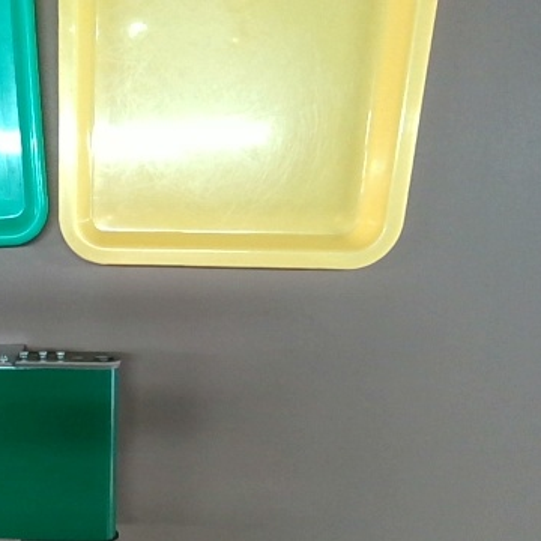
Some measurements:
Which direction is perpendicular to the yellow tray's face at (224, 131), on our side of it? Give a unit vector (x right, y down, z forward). x=0.23, y=0.12, z=-0.97
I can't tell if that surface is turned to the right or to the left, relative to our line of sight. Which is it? right
